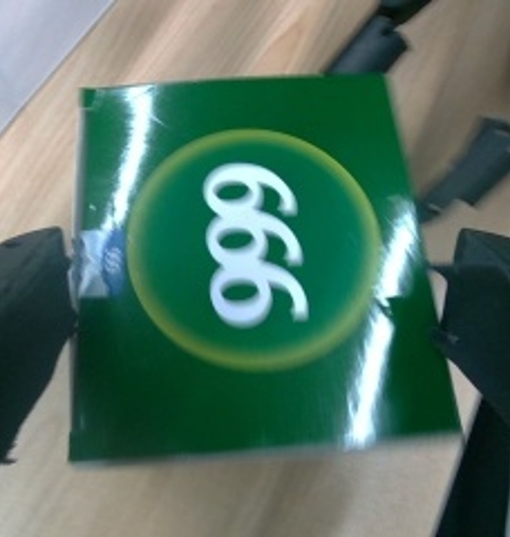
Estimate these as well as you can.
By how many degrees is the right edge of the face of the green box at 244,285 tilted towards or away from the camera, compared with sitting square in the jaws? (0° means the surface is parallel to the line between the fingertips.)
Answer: 0°
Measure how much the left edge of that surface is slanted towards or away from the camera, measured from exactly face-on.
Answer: 3° towards
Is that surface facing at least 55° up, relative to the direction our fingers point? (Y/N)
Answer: N
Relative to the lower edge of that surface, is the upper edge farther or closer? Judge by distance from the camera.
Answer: farther
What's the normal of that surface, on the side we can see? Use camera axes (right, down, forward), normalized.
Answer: (0.07, -0.26, -0.96)
